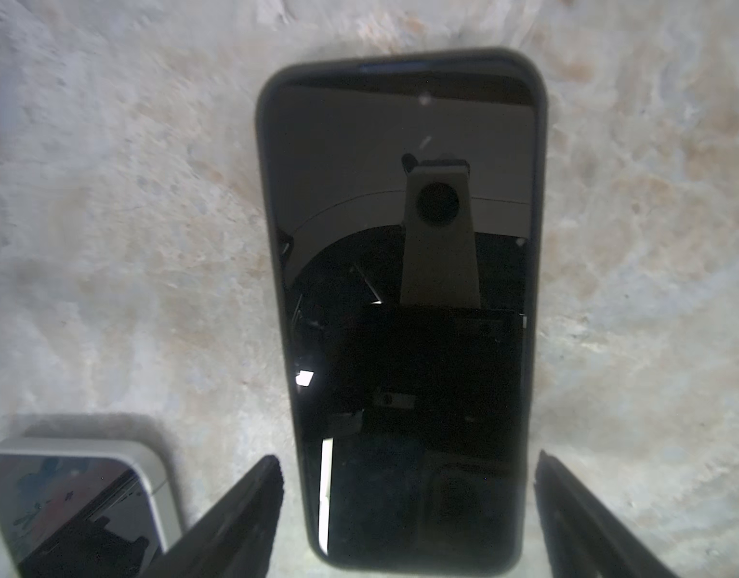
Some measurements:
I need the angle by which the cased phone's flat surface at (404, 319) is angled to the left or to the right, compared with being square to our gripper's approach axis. 5 degrees left
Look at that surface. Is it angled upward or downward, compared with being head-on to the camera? Down
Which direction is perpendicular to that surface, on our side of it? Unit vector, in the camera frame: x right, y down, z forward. x=-0.20, y=0.21, z=-0.96
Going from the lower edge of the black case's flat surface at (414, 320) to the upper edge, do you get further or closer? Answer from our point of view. Closer
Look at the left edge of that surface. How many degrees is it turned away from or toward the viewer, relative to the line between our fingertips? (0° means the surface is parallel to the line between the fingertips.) 5 degrees away
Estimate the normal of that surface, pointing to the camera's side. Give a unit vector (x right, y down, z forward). x=-0.20, y=0.21, z=-0.96
